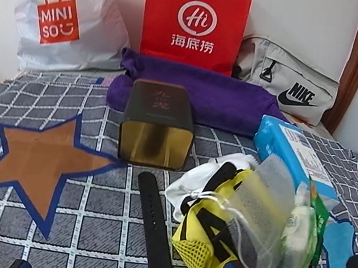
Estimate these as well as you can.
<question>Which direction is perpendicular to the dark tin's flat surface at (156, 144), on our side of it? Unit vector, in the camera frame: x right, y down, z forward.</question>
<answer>[0.02, 0.57, -0.82]</answer>
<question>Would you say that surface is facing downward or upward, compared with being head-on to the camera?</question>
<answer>Down</answer>
